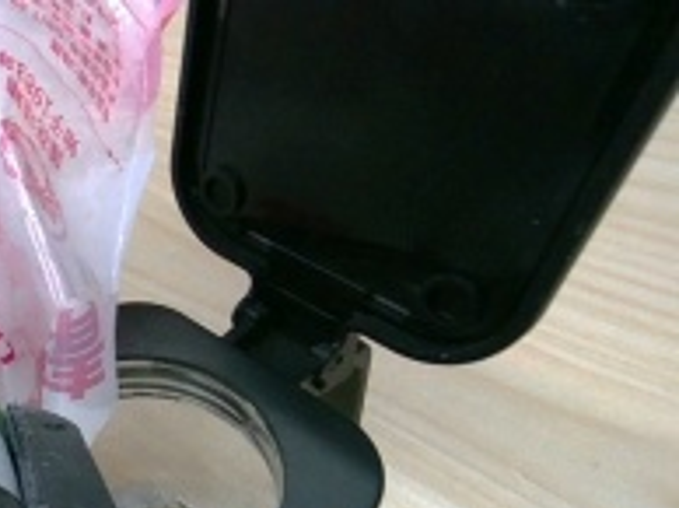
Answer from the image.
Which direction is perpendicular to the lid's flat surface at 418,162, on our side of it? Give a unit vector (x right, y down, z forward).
[-0.58, 0.37, -0.73]

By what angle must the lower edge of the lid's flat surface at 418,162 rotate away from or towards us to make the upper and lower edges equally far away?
turn it towards us by 21°

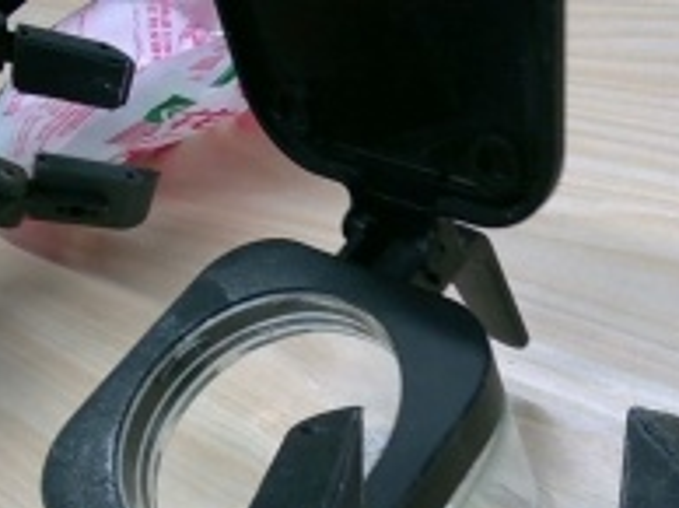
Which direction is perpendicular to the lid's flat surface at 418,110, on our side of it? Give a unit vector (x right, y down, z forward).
[-0.68, 0.53, -0.51]

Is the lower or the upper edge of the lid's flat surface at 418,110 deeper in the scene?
lower

